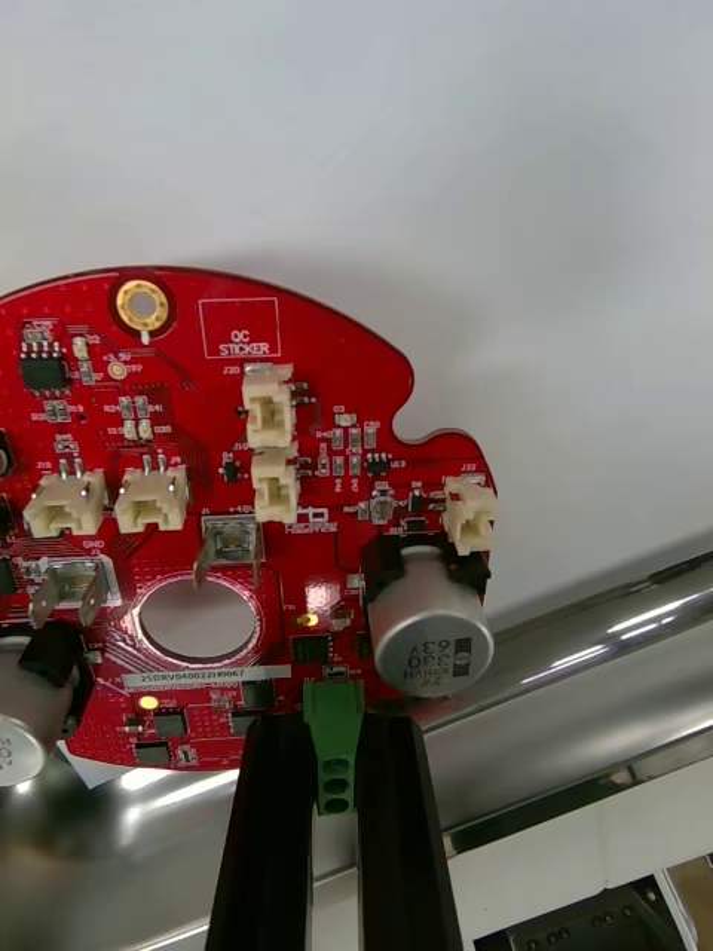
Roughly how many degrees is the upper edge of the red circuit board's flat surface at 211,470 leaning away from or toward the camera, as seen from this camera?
Toward by 26 degrees.
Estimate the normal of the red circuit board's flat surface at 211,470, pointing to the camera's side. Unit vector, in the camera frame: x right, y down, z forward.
[0.13, 0.45, -0.88]
